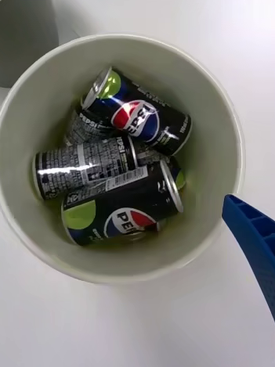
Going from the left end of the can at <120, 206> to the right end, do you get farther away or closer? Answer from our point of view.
closer

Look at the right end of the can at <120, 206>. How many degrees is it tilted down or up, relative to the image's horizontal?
21° up

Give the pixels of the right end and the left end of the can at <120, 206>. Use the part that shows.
<175, 184> and <64, 227>

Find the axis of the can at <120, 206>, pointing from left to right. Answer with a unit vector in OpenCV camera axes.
x=0.92, y=-0.37, z=-0.13

